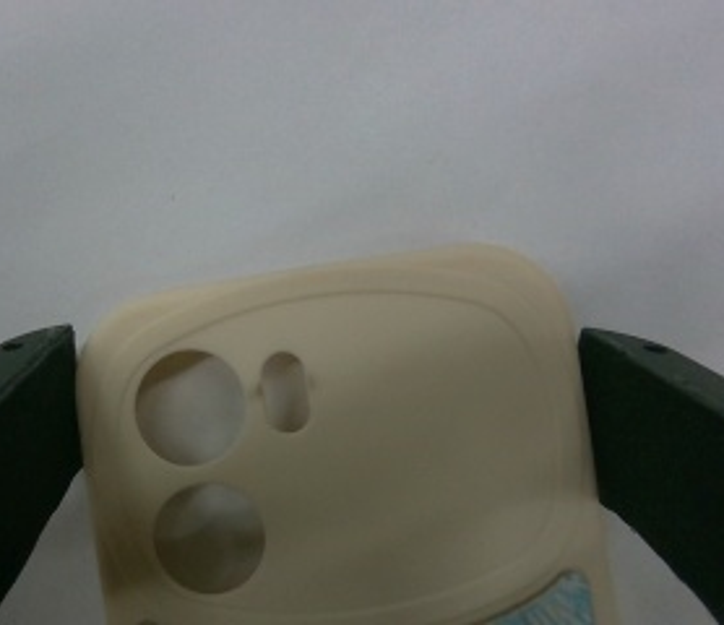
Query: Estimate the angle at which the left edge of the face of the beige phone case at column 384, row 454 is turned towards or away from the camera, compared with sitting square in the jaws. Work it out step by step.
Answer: Normal (right, down, forward): x=0.12, y=0.02, z=-0.99
Line between the fingertips: x=0.99, y=0.00, z=0.15
Result: away by 2 degrees
